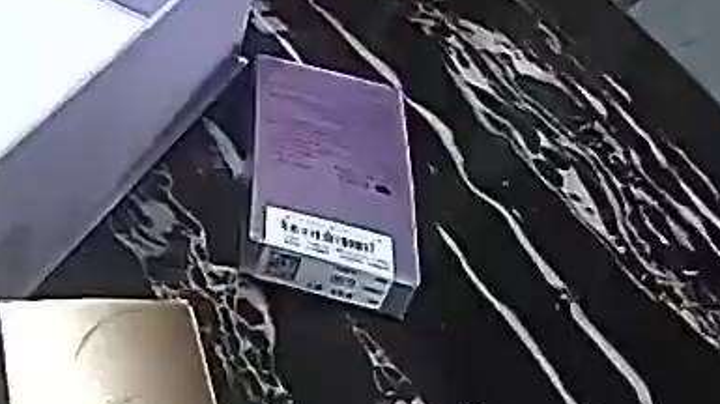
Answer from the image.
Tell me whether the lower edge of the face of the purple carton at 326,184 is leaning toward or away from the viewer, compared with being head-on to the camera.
Toward
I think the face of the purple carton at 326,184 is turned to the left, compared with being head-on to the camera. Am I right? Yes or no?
No
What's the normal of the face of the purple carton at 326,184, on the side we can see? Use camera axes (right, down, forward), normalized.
x=0.33, y=-0.73, z=-0.60
